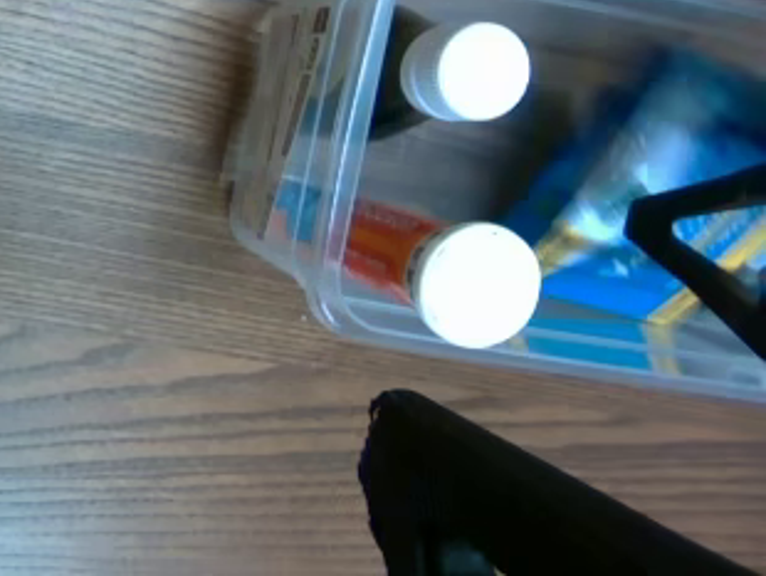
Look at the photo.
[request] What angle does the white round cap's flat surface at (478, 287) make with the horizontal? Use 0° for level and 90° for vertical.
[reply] 4°
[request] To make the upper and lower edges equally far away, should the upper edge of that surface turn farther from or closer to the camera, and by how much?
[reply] turn it farther from the camera by 16°
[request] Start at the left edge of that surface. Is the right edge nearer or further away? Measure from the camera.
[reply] further away
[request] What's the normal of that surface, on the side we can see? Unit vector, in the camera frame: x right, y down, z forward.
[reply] (0.48, 0.24, -0.84)
